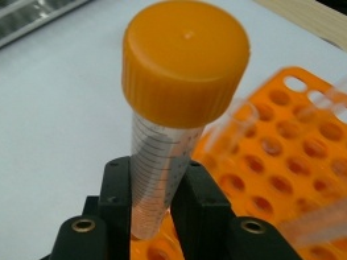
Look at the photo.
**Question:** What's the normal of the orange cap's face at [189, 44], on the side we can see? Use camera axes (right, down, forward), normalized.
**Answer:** [0.11, -0.49, -0.86]

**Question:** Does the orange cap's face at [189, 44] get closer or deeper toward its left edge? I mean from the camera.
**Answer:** closer

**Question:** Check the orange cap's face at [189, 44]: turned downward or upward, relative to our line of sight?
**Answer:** up

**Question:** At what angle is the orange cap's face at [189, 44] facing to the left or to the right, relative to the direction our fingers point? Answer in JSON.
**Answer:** {"direction": "left", "degrees": 4}

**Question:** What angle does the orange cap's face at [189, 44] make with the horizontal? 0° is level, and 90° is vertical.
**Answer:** 5°

